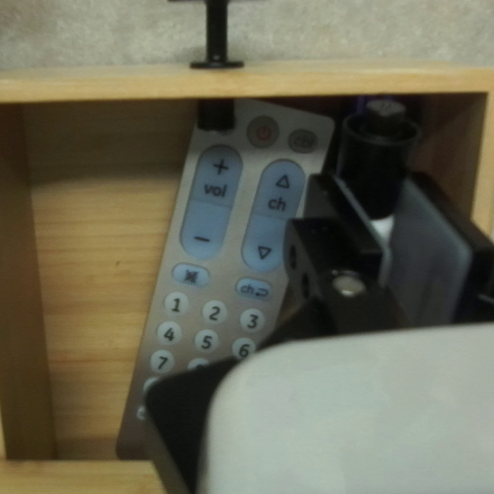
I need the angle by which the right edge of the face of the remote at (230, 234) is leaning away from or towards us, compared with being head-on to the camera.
4° away from us

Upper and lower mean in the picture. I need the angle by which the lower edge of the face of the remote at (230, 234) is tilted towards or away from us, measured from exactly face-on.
18° away from us

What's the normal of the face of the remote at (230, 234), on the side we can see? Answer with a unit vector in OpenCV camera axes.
x=0.09, y=0.32, z=-0.94

